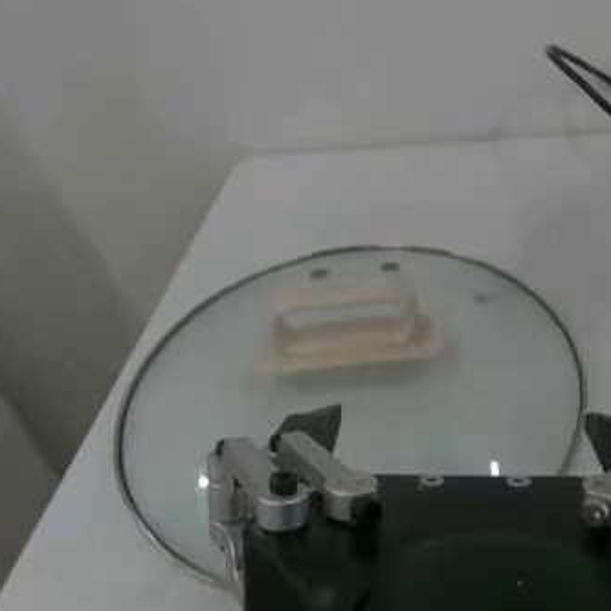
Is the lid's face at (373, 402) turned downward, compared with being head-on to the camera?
No.
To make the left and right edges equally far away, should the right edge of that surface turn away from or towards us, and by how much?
Turn it 8 degrees away from us.
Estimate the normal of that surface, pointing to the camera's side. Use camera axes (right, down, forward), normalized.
x=-0.17, y=-0.75, z=-0.64
